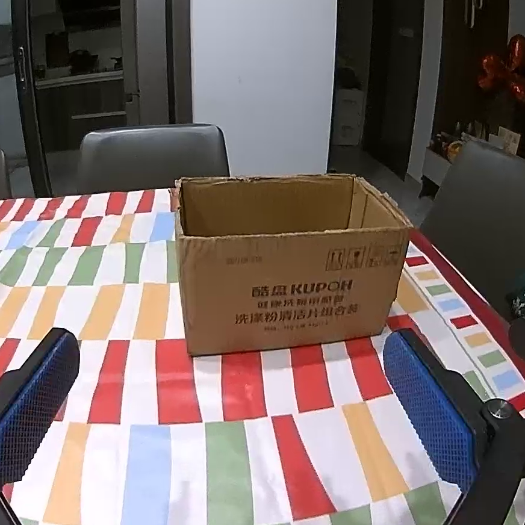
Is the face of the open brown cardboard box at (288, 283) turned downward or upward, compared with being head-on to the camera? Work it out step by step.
Normal (right, down, forward): [0.17, 0.57, -0.80]
Result: Down
